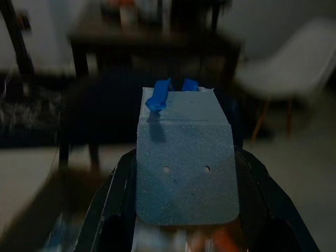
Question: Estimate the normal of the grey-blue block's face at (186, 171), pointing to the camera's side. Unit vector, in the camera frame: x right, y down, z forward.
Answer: x=0.05, y=-0.14, z=-0.99

